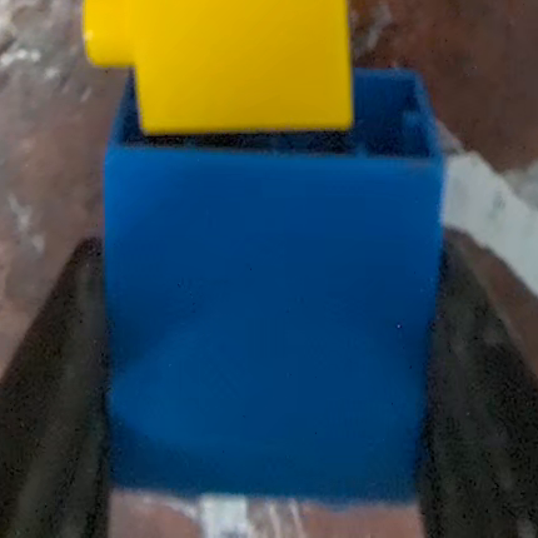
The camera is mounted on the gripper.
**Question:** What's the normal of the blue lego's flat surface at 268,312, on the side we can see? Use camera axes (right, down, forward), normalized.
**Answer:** x=-0.01, y=0.60, z=-0.80

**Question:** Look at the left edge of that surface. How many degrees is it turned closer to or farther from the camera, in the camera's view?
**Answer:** Farther from the camera by 1°.

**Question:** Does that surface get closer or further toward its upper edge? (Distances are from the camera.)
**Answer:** Closer.

